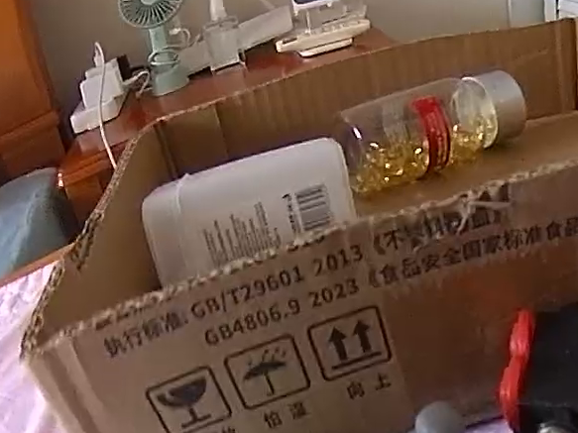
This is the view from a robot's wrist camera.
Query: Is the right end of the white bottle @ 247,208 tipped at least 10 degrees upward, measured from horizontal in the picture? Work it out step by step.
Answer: Ends: right 348,174; left 149,248
Result: Yes.
